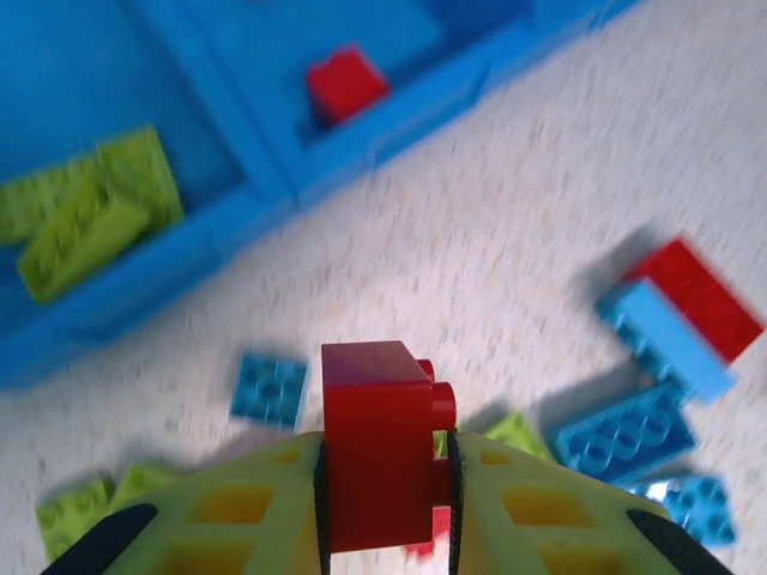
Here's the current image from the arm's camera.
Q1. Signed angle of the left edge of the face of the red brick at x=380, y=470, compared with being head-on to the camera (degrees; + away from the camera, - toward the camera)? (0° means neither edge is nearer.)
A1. -7

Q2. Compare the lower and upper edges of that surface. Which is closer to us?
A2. the upper edge

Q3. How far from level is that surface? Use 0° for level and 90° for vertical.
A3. 17°

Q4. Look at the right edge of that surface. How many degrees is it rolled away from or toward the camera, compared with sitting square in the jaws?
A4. away from the camera by 8°

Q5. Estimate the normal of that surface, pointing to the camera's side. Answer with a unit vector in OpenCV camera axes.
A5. x=0.12, y=0.10, z=-0.99

